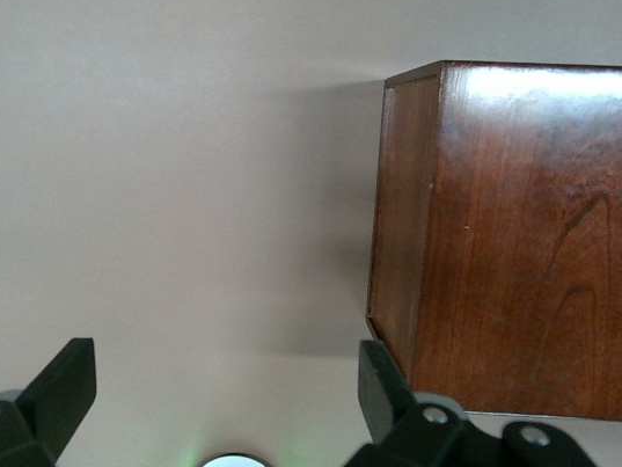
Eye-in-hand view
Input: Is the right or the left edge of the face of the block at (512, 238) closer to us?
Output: the left edge
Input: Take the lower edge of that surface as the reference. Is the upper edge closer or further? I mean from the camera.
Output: closer
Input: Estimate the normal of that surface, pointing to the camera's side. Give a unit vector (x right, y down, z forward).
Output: x=0.08, y=0.25, z=-0.97
